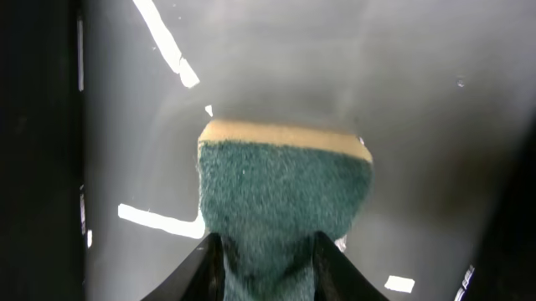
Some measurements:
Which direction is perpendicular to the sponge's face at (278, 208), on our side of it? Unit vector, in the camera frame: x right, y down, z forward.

[-0.04, 0.22, -0.97]

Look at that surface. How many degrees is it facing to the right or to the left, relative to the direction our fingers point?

2° left

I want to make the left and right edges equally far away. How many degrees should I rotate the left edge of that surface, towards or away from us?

0°

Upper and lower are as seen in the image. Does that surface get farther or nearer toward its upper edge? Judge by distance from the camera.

nearer

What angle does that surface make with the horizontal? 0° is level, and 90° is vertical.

1°

